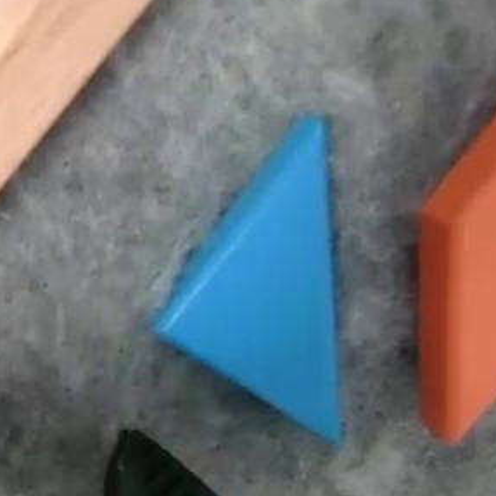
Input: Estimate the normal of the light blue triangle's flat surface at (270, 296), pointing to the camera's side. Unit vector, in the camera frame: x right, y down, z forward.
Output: [0.31, 0.25, -0.92]
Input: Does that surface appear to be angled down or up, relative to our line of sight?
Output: Down.
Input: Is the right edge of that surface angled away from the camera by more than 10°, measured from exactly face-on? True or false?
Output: True.
